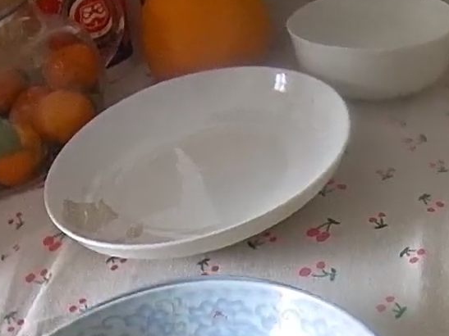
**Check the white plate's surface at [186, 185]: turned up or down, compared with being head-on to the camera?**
up

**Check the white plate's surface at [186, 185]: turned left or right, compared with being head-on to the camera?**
left

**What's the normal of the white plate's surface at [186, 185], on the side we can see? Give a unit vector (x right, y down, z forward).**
[-0.18, -0.82, -0.55]

